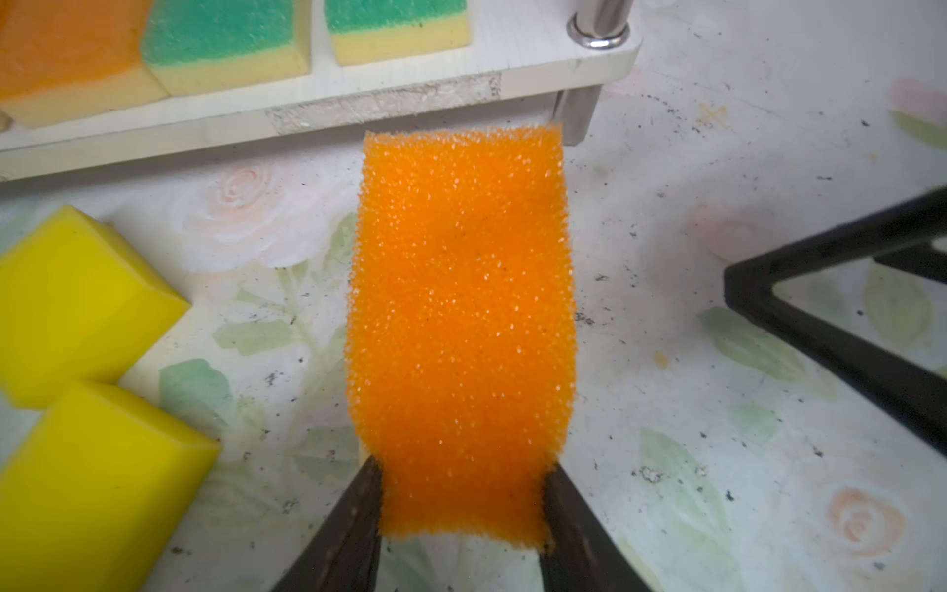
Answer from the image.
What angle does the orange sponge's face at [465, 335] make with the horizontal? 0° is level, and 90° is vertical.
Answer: 9°.
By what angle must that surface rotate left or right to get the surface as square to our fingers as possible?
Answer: Turn it right by 3°.
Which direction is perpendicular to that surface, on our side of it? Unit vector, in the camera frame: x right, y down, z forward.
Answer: x=0.01, y=-0.23, z=-0.97
